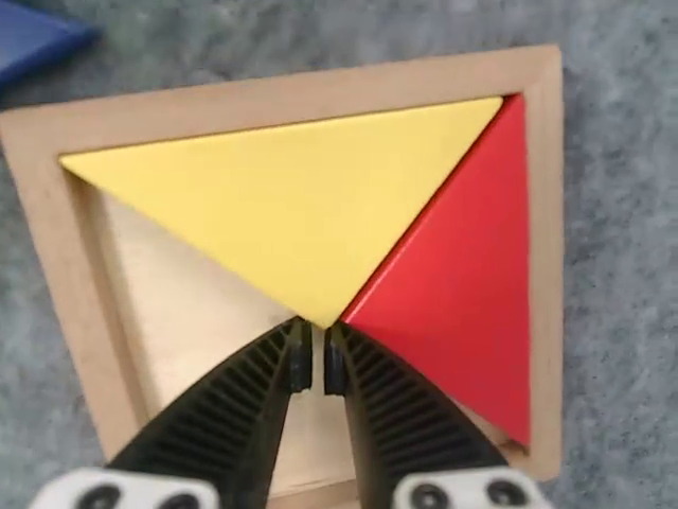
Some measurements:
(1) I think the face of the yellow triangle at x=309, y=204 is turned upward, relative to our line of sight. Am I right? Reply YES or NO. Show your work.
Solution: Normal (right, down, forward): [0.23, 0.33, -0.92]
Result: NO
